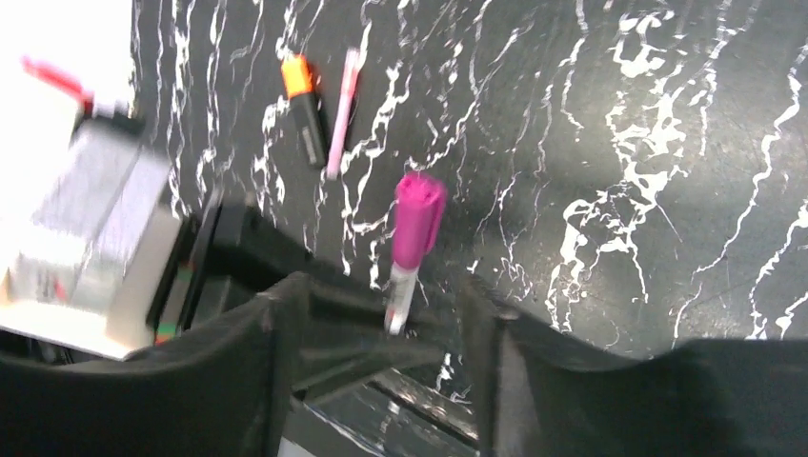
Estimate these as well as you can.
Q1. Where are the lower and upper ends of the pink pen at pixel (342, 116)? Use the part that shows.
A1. (331, 179) and (355, 49)

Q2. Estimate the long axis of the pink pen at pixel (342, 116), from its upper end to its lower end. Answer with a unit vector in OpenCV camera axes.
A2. (-0.22, 0.94, 0.27)

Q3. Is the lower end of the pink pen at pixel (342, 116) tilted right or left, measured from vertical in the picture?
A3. left

